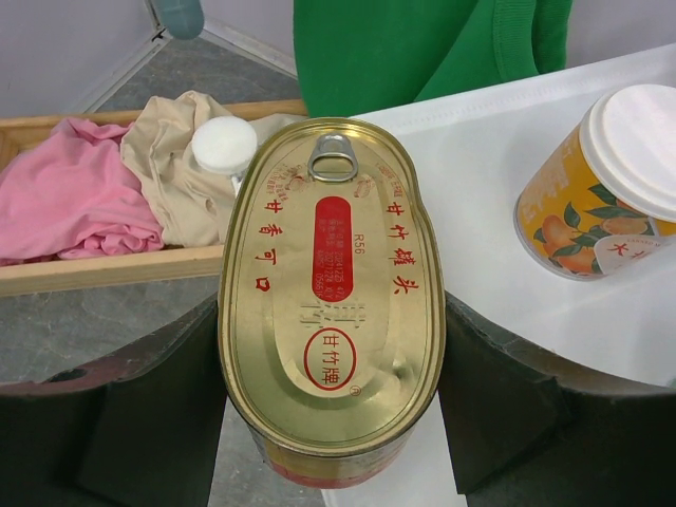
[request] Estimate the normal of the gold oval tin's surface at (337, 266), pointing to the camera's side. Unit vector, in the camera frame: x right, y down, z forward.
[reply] [0.03, -0.38, -0.92]
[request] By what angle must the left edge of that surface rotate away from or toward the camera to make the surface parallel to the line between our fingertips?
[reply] Turn it away from the camera by 1°.
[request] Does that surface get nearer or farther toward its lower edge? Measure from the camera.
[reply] Nearer.
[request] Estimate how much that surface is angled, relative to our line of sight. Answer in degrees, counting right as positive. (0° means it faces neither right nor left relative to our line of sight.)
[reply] 2
